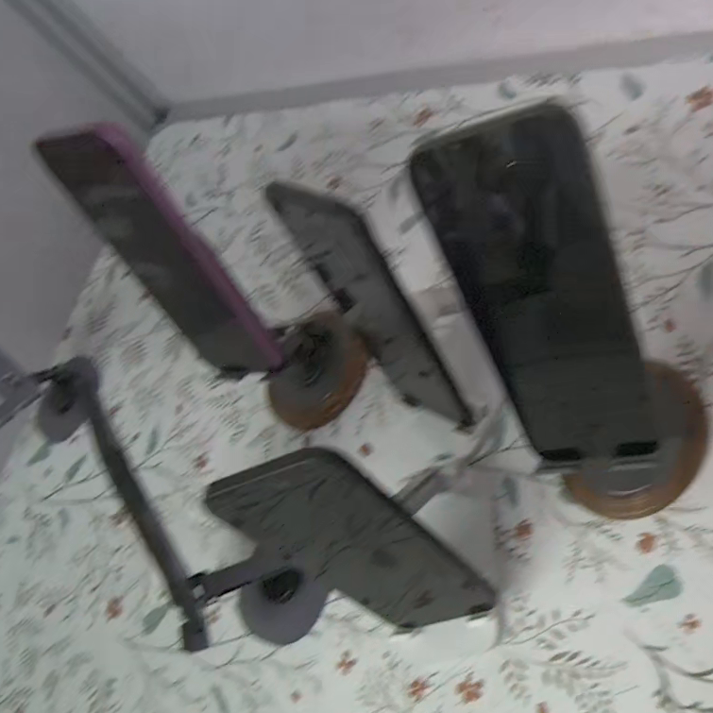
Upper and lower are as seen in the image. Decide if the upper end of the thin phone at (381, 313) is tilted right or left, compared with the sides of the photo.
left

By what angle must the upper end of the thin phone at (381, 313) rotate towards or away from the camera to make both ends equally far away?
turn it 32° away from the camera

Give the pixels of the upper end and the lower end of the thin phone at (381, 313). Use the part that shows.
(287, 171) and (460, 432)

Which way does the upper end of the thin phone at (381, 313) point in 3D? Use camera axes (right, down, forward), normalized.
(-0.52, -0.67, -0.53)

